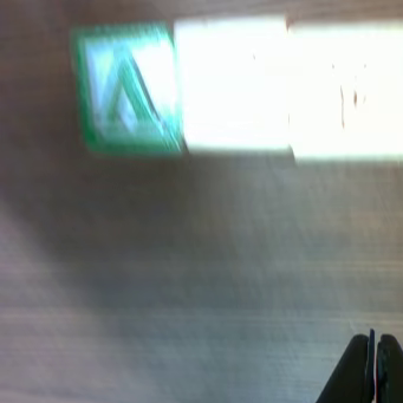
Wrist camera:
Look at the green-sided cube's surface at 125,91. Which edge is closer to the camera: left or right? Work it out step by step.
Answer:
Normal (right, down, forward): [-0.56, 0.12, -0.82]
Result: the right edge
